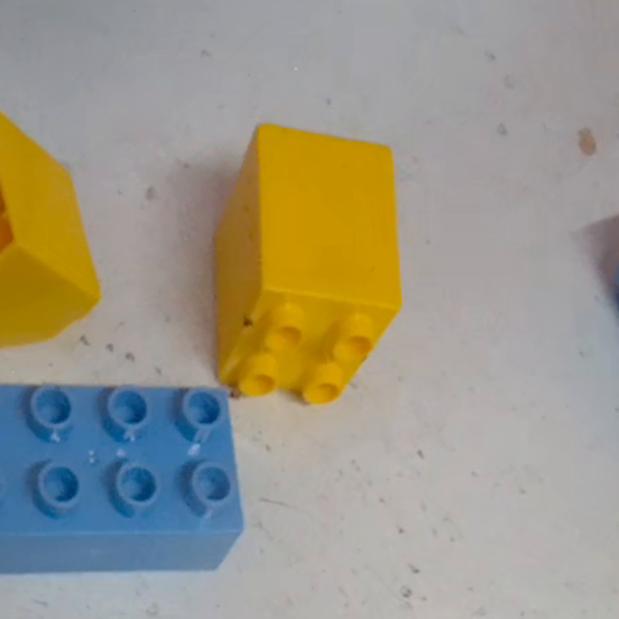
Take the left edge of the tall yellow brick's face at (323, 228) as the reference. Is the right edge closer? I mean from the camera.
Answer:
nope
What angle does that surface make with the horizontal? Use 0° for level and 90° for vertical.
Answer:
1 deg
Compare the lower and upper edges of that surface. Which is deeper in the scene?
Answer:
upper
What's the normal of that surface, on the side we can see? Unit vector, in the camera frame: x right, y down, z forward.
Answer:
[0.36, -0.57, -0.74]
